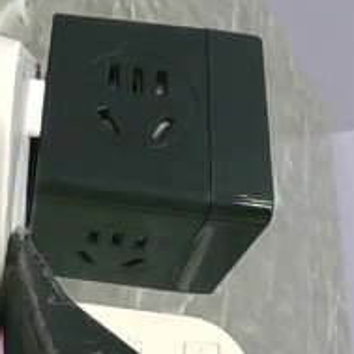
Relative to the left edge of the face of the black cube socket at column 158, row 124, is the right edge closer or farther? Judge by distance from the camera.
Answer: Farther.
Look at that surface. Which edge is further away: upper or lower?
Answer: The upper edge.
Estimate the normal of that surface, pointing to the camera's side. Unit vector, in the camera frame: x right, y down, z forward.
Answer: x=0.26, y=-0.49, z=-0.83
